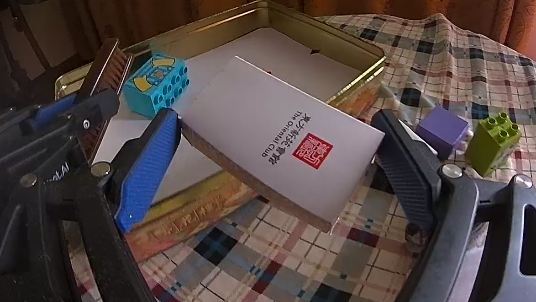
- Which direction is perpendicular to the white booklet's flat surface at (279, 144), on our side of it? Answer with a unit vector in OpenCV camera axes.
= x=-0.14, y=-0.34, z=-0.93
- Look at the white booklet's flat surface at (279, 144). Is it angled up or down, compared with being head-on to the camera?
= up
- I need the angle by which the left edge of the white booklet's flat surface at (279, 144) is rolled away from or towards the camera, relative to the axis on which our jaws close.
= away from the camera by 7 deg
